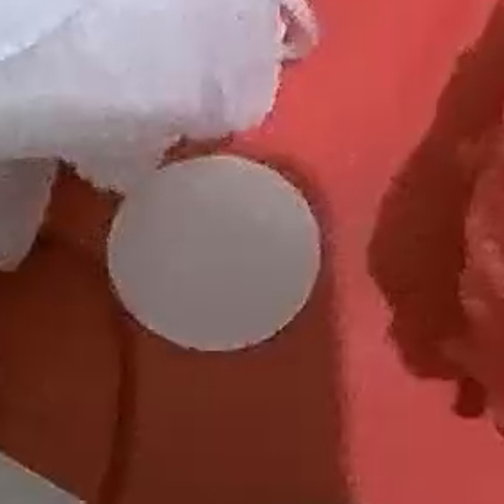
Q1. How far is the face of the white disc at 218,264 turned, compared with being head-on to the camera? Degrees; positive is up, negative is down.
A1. 22

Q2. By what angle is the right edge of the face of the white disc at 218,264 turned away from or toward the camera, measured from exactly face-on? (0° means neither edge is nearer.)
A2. away by 1°

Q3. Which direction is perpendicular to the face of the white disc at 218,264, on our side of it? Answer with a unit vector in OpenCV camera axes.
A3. [0.04, -0.39, -0.92]

